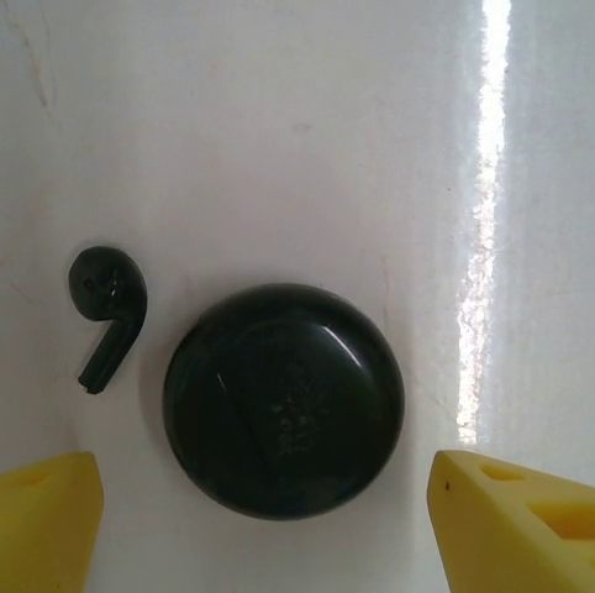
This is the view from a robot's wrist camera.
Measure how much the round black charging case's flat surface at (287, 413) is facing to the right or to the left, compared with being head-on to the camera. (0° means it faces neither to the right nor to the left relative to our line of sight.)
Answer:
to the right by 1 deg
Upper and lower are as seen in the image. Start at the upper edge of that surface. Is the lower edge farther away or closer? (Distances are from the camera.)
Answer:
farther away
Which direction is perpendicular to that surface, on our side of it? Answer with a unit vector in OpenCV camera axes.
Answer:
[0.05, 0.08, -1.00]
